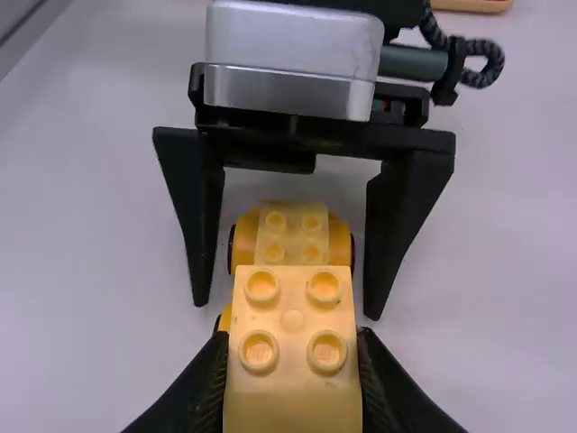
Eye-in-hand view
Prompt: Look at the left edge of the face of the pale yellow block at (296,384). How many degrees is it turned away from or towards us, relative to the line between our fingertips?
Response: towards by 1°

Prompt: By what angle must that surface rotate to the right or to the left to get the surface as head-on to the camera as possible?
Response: turn it left by 1°

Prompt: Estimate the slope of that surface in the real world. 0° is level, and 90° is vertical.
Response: 5°

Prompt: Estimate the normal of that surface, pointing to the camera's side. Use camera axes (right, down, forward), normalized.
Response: [0.00, -0.51, -0.86]

